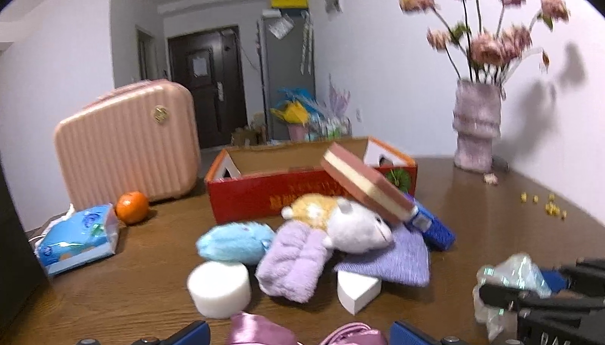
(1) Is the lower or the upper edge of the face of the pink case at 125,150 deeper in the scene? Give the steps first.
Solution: Normal (right, down, forward): [0.24, 0.28, -0.93]
Result: the lower edge
